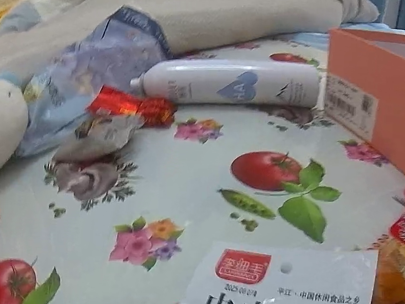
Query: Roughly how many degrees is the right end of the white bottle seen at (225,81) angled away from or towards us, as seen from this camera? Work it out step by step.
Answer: Ends: right (319,89); left (130,84)
Axis, left to right (right, down, forward): (1.00, 0.02, -0.07)
Result: 1° towards us
